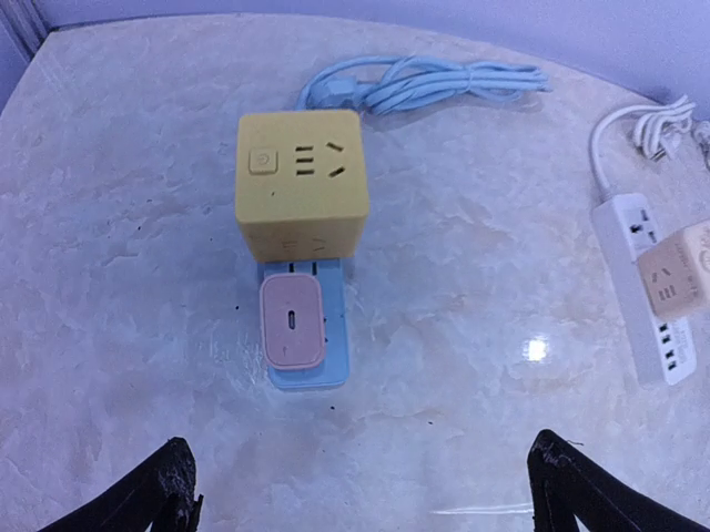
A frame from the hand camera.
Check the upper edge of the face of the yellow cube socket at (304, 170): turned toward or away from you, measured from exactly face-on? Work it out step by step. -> Normal (right, down, forward): x=0.12, y=-0.24, z=-0.96
Result: Away from me.
